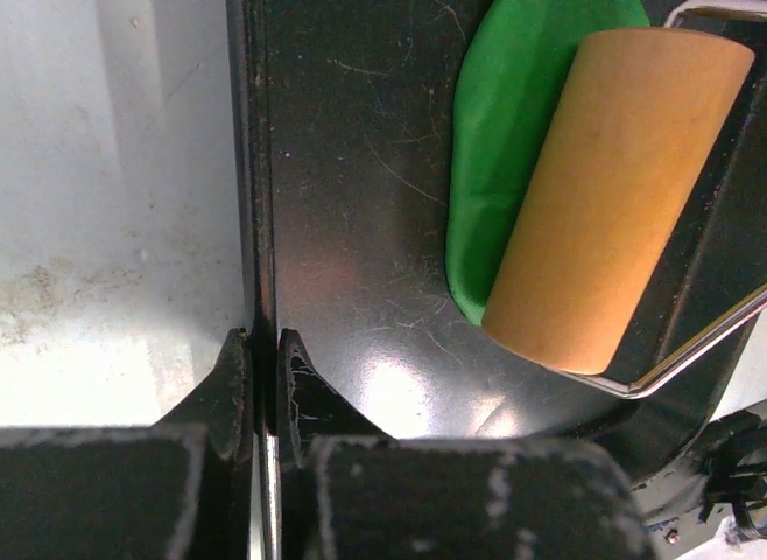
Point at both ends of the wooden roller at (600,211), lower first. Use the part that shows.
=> (535,362) and (680,29)
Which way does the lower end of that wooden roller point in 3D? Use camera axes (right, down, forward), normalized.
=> (-0.27, 0.92, 0.29)
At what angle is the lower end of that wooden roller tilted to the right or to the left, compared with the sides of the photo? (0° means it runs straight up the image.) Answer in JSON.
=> {"direction": "left", "degrees": 24}
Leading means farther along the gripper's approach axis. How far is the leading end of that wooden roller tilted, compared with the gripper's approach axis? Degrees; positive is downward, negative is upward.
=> -60
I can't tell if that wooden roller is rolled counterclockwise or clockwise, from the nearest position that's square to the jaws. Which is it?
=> CW.
